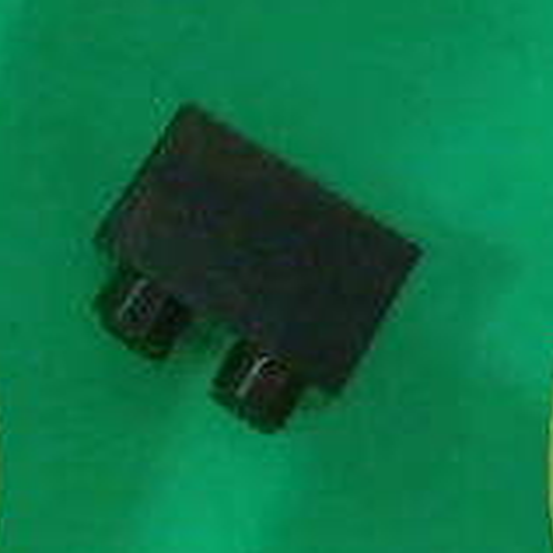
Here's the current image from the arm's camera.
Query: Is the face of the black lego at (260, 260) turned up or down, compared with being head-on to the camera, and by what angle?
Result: up by 7°
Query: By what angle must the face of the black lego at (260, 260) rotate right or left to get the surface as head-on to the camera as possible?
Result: turn it left by 2°
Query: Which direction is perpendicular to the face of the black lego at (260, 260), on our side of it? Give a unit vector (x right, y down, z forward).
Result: [0.05, -0.12, -0.99]
